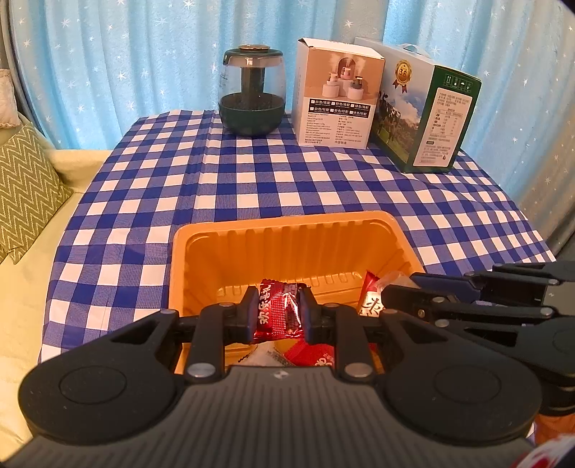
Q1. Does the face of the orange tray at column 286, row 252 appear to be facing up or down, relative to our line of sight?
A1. down

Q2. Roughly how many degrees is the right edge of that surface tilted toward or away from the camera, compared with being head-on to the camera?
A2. away from the camera by 15 degrees

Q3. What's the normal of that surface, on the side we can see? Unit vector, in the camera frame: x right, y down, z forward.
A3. (0.21, 0.52, -0.83)

